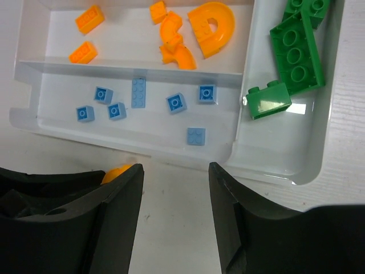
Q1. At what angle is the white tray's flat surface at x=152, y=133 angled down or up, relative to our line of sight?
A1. Up by 2 deg

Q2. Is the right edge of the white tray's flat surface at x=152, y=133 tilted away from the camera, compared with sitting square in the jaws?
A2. No

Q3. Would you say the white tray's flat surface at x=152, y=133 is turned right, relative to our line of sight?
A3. No

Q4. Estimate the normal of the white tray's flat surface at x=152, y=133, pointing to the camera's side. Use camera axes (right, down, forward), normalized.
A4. [-0.30, -0.02, -0.95]

